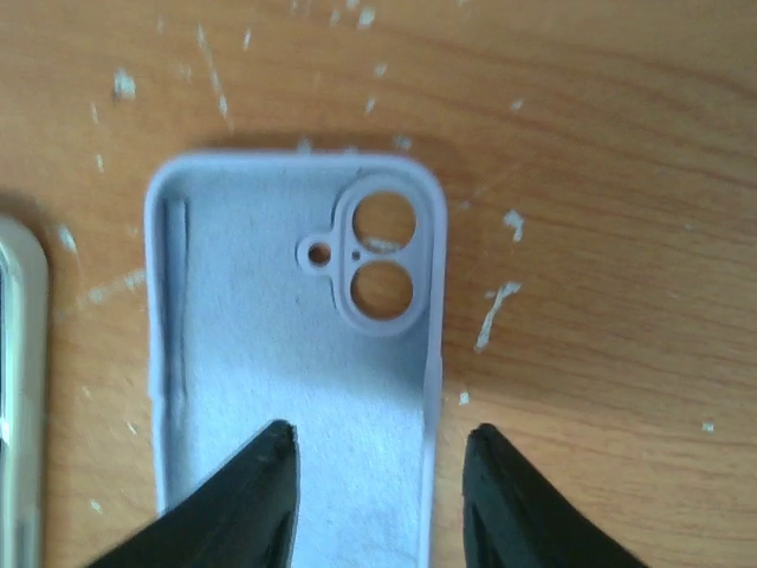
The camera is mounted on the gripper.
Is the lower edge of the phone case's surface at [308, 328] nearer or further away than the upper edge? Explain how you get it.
Normal (right, down, forward): (-0.07, 0.15, -0.99)
Result: further away

